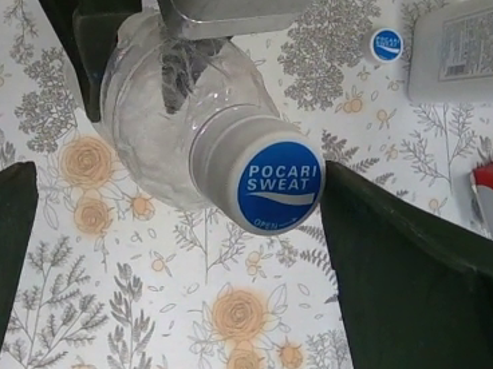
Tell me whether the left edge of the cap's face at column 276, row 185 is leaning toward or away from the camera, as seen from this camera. Toward.
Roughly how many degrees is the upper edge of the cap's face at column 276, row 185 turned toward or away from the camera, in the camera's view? 18° toward.
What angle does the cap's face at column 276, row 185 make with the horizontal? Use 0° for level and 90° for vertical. 13°.
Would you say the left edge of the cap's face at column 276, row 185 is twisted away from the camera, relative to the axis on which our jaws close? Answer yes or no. No.
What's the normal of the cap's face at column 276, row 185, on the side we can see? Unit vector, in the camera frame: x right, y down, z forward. (0.38, 0.28, -0.88)
